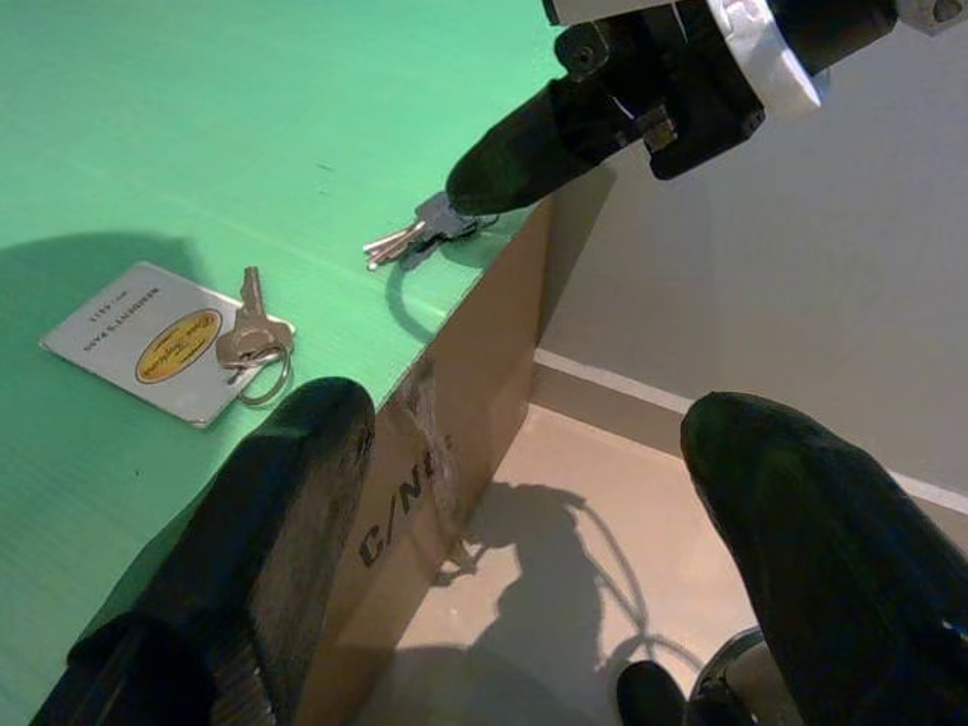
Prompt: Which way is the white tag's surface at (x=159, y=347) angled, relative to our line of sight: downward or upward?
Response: upward

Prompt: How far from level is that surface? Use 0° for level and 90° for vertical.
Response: 0°

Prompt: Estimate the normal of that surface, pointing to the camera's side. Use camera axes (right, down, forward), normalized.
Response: x=0.03, y=-0.58, z=-0.82

